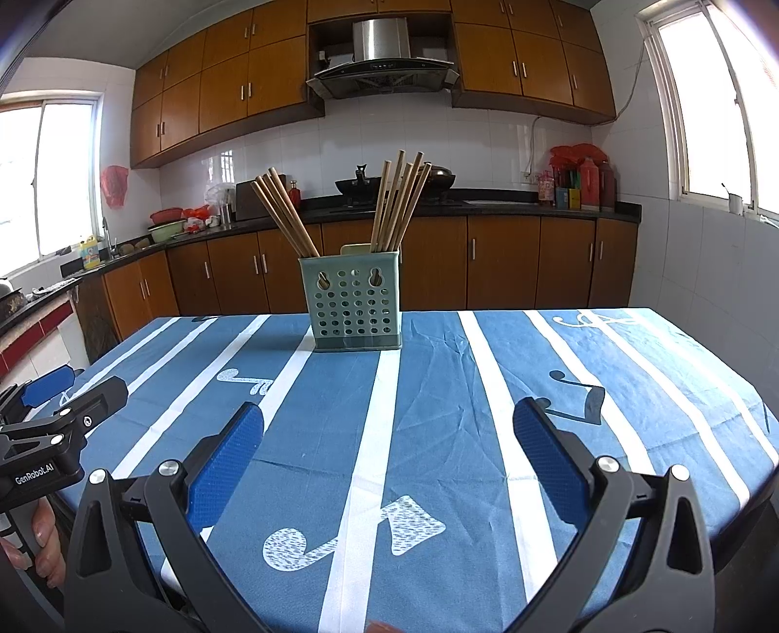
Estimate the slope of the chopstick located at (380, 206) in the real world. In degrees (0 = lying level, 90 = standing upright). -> 69°
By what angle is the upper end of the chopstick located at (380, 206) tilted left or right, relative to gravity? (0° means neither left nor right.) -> right by 12°
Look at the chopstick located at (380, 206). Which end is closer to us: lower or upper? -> the upper end
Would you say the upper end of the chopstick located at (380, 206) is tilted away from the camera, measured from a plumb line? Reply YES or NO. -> NO
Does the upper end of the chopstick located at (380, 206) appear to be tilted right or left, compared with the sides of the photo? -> right
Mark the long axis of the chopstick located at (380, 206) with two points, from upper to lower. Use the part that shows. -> (388, 161) and (372, 252)
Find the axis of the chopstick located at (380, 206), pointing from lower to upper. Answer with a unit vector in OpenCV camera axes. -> (0.17, -0.76, -0.63)
